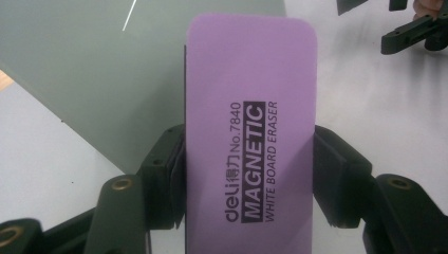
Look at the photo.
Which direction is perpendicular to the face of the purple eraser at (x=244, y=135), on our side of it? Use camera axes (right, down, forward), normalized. x=0.10, y=-0.01, z=-0.99
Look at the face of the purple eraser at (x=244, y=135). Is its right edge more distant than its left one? Yep
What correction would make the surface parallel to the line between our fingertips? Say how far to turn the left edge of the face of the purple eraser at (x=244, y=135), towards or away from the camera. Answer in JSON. {"turn": "away", "degrees": 6}
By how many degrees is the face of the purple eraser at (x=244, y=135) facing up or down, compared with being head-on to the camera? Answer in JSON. {"direction": "down", "degrees": 2}
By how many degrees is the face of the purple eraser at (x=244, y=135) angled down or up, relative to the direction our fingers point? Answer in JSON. {"direction": "up", "degrees": 18}
